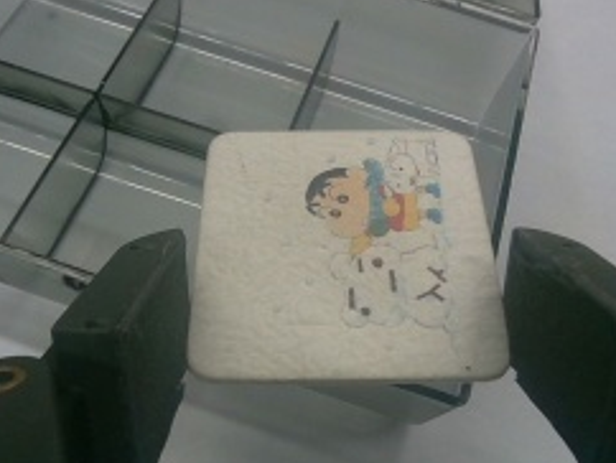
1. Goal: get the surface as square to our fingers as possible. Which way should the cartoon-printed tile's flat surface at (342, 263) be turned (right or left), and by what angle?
0°.
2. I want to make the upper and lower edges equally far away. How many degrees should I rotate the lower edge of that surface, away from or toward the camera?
Turn it 27° away from the camera.
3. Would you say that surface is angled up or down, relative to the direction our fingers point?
Up.
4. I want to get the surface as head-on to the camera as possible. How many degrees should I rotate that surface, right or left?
Turn it 4° left.
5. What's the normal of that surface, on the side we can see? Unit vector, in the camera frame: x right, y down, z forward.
x=0.01, y=-0.50, z=-0.86
